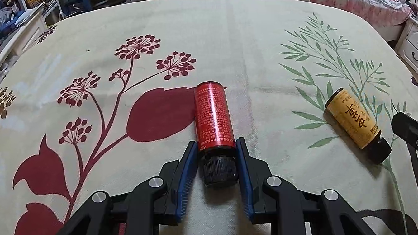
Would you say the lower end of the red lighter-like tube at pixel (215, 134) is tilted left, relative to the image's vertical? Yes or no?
No
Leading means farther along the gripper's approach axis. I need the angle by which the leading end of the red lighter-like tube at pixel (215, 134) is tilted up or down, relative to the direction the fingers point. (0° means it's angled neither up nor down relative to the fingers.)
37 deg up
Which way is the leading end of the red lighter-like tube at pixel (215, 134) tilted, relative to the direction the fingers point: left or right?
Left
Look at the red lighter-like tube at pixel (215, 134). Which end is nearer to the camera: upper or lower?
Lower
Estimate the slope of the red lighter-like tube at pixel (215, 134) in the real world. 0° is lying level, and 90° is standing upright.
2 deg
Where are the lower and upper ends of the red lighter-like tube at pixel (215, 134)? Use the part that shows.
(222, 186) and (207, 81)
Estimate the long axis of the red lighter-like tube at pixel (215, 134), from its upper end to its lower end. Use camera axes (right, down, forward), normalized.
[0.11, 0.84, -0.54]
